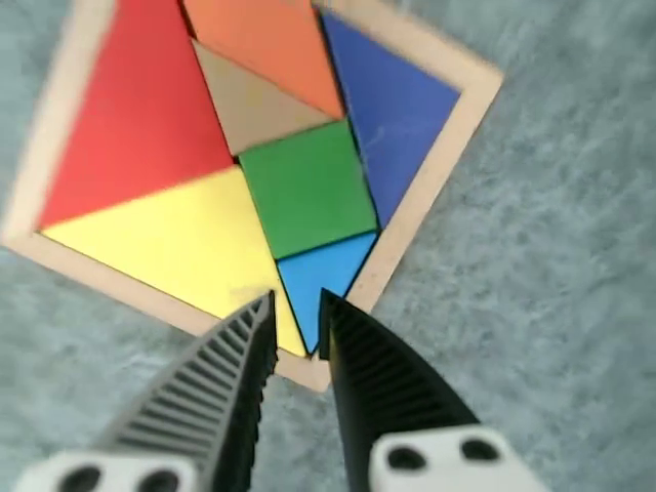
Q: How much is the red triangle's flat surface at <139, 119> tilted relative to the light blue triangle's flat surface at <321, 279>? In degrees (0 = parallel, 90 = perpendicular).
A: 3°
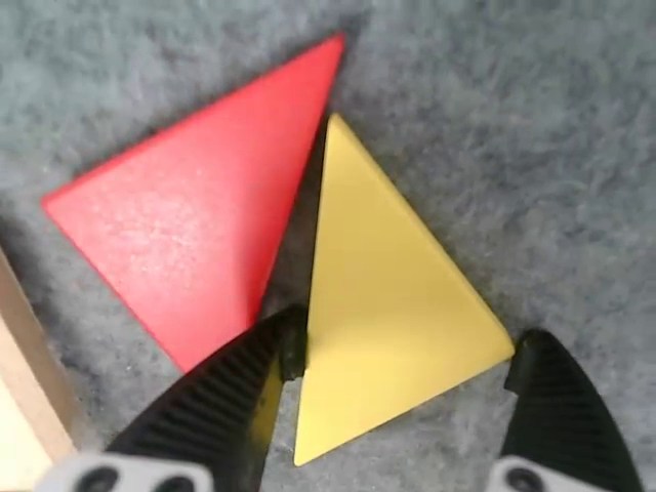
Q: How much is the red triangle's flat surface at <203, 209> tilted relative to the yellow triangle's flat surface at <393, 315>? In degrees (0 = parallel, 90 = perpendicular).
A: 2°
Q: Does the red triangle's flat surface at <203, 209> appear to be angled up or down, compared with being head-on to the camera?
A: down
